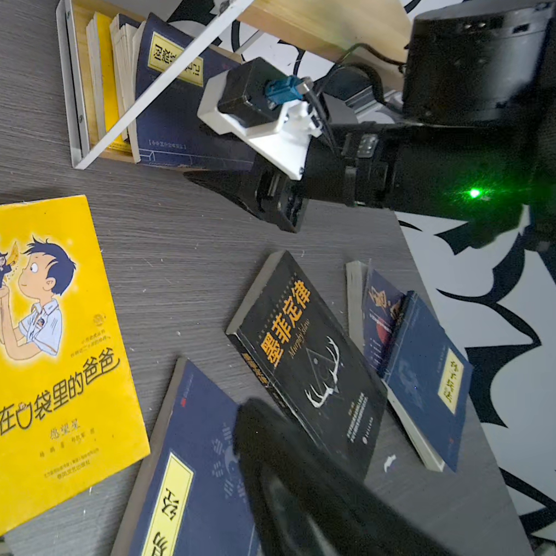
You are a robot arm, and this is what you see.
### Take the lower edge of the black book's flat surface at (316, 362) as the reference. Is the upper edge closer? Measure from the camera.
no

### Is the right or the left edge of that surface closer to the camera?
the left edge

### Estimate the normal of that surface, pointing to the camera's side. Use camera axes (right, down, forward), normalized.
x=0.79, y=-0.22, z=-0.57

